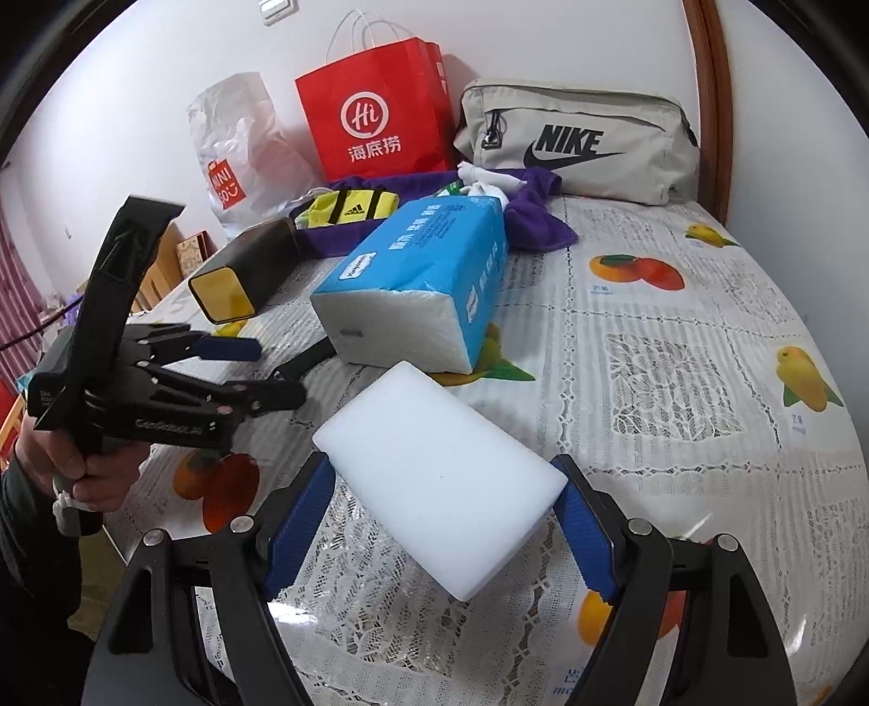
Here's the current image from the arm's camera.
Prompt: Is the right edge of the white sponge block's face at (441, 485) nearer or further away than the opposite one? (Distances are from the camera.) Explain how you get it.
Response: Normal (right, down, forward): (-0.17, -0.66, -0.74)
Result: Nearer.

